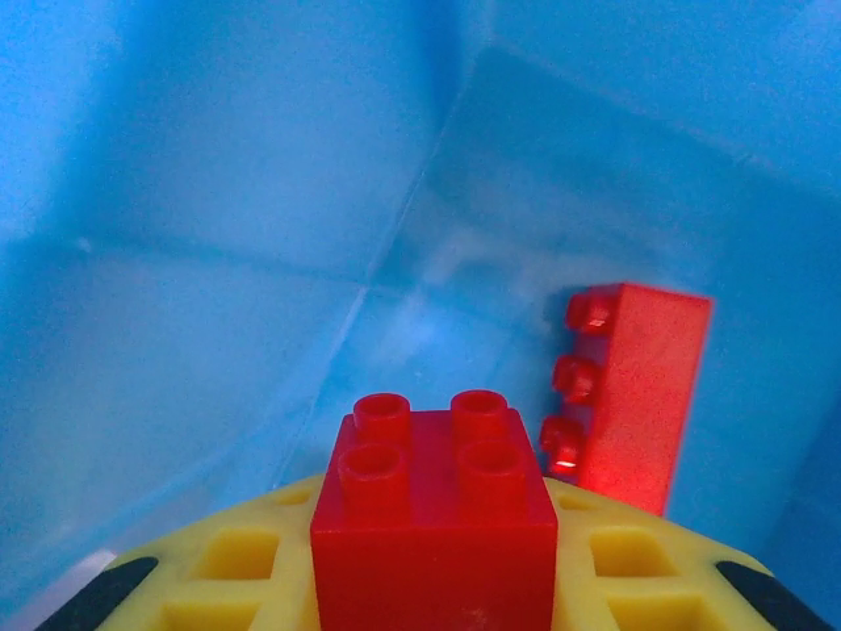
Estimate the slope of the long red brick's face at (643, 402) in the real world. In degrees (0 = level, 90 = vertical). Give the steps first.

Normal (right, down, forward): x=-0.09, y=0.04, z=-1.00
Up: x=-0.10, y=0.06, z=-0.99
Result: 1 degree.

